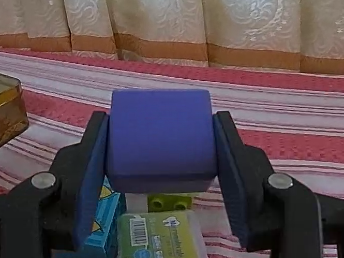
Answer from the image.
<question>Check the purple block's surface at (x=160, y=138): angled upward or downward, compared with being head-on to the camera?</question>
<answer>upward</answer>
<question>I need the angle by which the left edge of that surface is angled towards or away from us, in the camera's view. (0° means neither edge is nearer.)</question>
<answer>away from us by 2°</answer>
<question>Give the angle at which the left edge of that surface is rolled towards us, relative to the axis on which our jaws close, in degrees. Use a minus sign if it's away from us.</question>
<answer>-2</answer>
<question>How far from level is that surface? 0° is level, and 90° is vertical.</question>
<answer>28°</answer>
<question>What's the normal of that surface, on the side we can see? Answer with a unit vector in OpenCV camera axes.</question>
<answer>[0.00, -0.50, -0.87]</answer>
